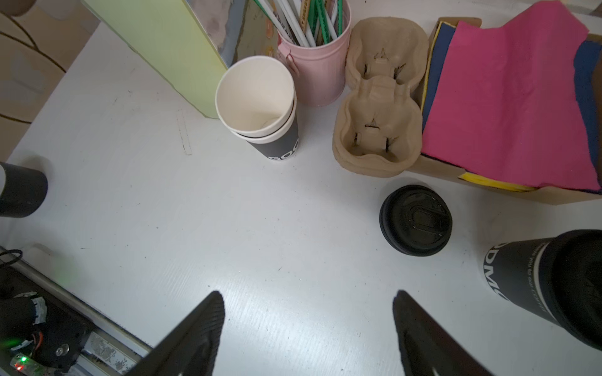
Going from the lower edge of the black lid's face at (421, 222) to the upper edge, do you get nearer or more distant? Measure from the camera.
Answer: More distant.
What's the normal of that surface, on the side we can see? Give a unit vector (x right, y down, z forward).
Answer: [-0.07, -0.32, -0.95]
